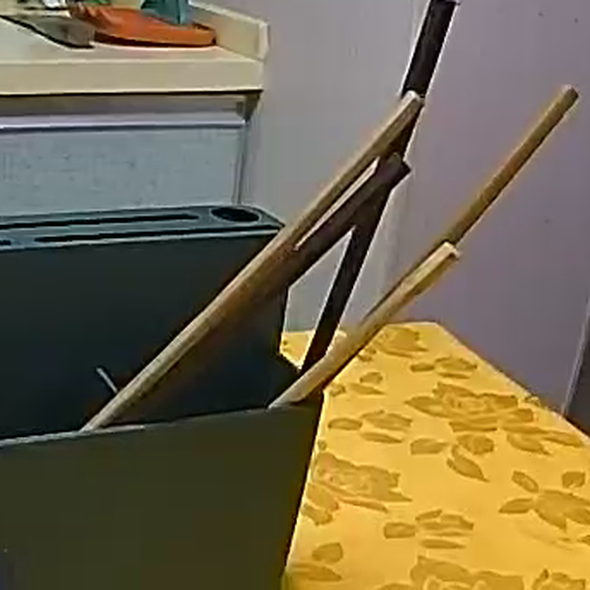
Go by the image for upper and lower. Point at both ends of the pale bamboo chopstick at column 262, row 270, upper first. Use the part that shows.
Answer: column 424, row 99 and column 94, row 437
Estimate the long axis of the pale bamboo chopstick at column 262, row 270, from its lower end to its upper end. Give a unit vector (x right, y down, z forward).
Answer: [0.70, -0.69, -0.18]
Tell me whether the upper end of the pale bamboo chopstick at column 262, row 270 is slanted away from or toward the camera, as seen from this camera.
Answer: toward the camera
